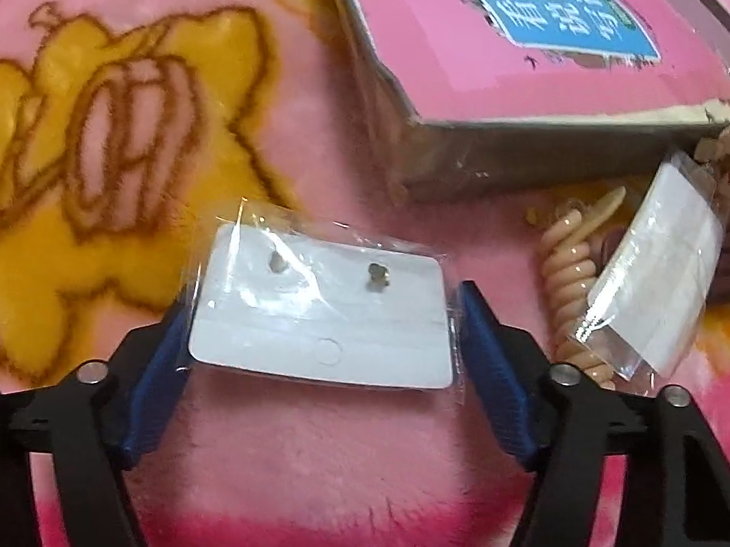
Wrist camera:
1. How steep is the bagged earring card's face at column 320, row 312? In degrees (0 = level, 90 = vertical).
9°.
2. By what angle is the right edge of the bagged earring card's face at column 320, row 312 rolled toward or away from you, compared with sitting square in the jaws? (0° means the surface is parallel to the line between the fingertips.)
8° away.
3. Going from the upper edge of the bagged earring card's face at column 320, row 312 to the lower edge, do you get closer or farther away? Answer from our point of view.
Closer.
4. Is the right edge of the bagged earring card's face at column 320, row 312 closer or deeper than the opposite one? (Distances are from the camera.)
Deeper.
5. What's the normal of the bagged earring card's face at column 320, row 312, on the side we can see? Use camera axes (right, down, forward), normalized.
[0.23, -0.43, -0.87]
